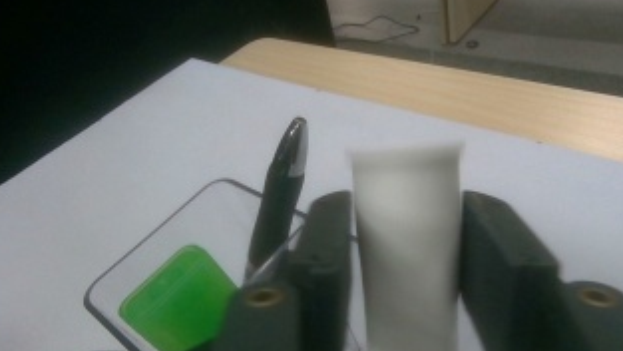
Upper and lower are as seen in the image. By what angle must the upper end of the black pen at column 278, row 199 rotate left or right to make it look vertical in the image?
Turn it left by 17°.
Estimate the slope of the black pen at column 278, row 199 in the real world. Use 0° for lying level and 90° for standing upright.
54°.
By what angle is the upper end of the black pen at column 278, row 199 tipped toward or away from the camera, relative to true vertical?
Away by 4°.
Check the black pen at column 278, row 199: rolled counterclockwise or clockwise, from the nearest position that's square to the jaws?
Clockwise.
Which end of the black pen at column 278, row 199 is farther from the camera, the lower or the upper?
Lower.
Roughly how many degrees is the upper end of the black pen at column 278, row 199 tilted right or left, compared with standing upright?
Right by 36°.
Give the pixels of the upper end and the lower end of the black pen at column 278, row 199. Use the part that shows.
column 303, row 118 and column 253, row 281
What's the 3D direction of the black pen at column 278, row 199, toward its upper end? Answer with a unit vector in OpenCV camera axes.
(0.29, -0.87, -0.41)
